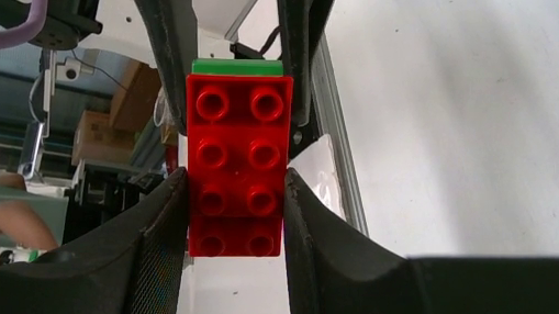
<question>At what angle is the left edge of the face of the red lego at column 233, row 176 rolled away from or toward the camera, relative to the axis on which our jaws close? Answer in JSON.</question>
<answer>{"direction": "toward", "degrees": 3}</answer>
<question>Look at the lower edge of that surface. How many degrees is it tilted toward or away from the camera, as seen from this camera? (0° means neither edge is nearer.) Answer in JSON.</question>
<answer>{"direction": "away", "degrees": 23}</answer>
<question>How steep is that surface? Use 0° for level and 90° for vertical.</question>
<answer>71°</answer>
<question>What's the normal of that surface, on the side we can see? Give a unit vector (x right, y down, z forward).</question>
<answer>(0.10, 0.35, -0.93)</answer>
